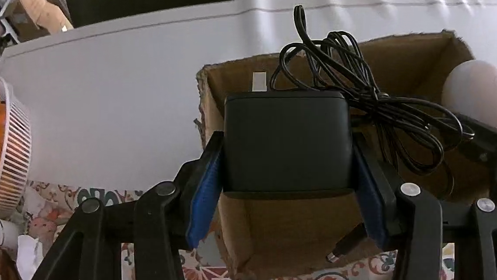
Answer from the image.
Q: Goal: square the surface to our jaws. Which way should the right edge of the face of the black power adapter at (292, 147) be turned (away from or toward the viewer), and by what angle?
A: 0 degrees
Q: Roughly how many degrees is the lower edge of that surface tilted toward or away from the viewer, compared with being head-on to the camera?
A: toward by 10 degrees
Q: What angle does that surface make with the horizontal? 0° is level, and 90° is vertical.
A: 7 degrees
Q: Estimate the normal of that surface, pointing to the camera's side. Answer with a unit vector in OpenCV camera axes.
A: (-0.12, -0.19, -0.97)
